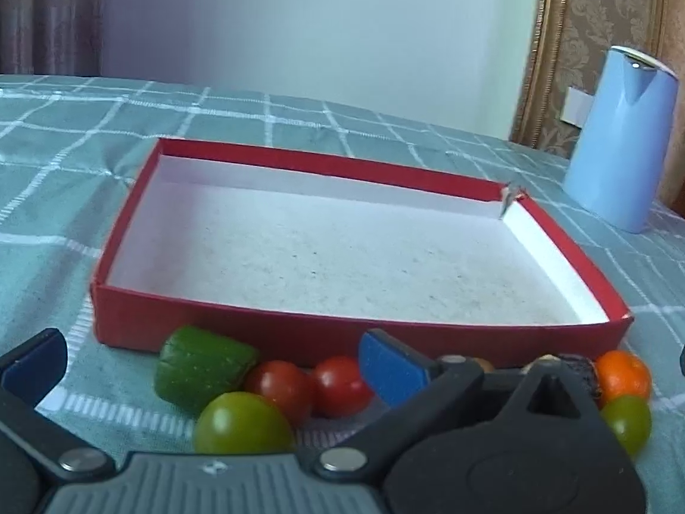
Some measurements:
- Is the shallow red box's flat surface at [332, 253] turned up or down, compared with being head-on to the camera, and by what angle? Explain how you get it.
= Normal (right, down, forward): [0.25, -0.82, -0.51]
Result: 58 degrees up.
